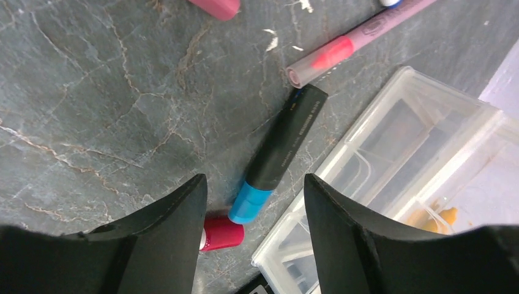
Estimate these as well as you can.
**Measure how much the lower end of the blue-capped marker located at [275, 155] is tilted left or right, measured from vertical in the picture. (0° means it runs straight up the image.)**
28 degrees left

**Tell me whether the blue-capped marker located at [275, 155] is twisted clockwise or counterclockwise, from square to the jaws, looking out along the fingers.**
Clockwise

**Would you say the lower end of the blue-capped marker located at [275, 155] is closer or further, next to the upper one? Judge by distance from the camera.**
Further

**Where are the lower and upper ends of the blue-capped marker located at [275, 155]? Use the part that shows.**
[238, 224] and [312, 85]

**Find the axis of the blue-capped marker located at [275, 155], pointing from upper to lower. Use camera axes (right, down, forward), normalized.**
[-0.42, 0.84, 0.33]

